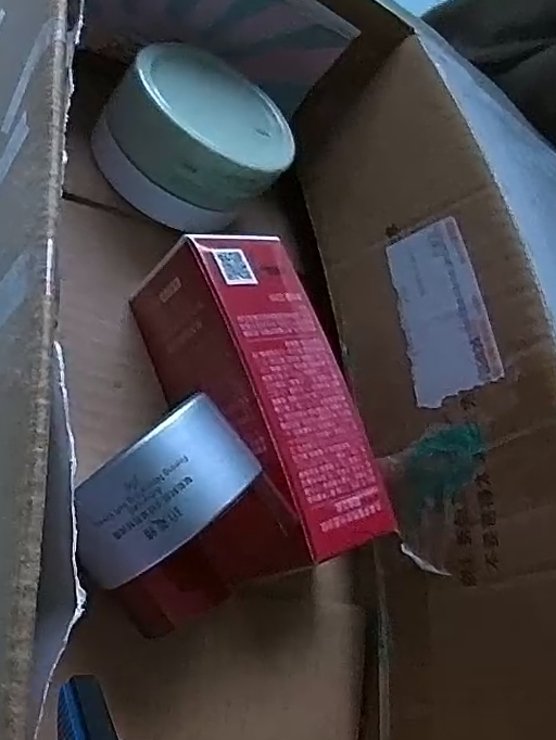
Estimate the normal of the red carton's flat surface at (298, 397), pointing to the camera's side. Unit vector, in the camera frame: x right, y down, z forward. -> x=0.58, y=-0.43, z=-0.69
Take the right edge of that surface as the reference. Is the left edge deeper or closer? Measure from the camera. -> Closer.
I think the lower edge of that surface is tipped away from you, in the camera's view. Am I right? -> No.
